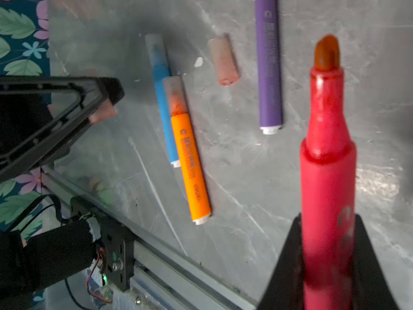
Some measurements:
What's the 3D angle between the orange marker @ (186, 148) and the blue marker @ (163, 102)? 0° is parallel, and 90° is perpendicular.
3°

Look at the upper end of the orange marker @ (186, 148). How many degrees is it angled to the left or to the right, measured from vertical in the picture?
12° to the left

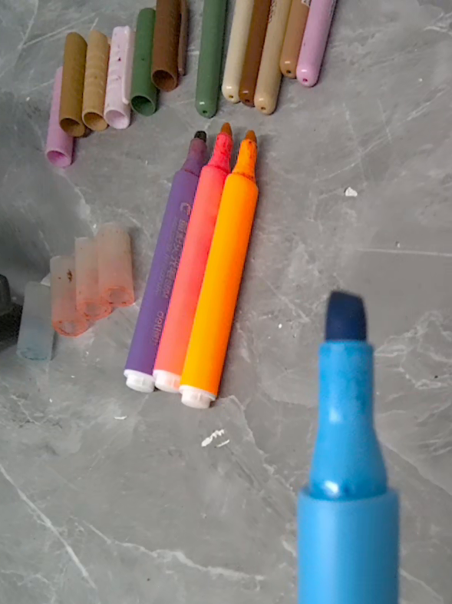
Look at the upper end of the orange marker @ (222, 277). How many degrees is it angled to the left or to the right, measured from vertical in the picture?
12° to the right

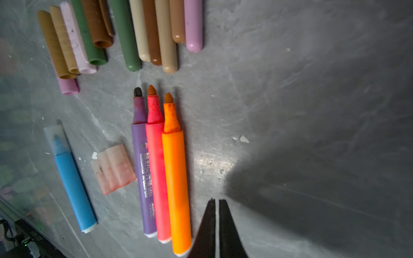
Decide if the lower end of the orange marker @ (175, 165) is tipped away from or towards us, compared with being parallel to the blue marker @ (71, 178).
away from us

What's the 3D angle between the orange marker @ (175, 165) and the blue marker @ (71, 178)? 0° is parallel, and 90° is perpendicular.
19°

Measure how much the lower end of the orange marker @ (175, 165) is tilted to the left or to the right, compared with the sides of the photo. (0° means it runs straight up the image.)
5° to the right

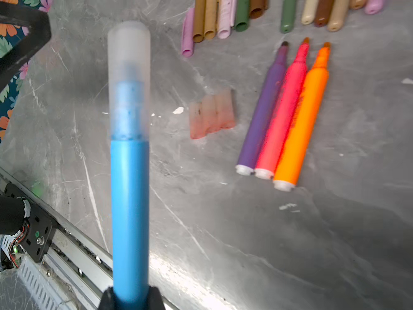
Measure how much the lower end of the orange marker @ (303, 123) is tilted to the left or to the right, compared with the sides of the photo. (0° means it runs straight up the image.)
17° to the left

